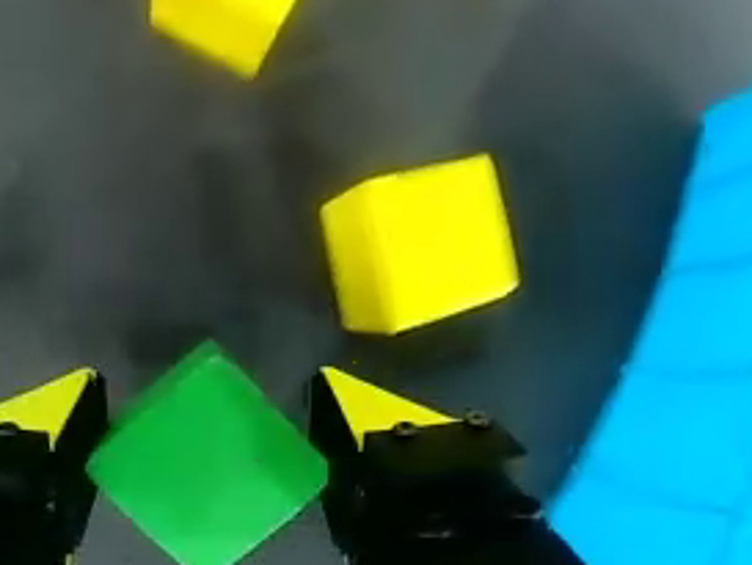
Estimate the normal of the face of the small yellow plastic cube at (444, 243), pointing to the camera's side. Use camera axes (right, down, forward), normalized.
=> [0.34, -0.01, -0.94]
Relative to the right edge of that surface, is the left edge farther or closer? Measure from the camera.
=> Closer.
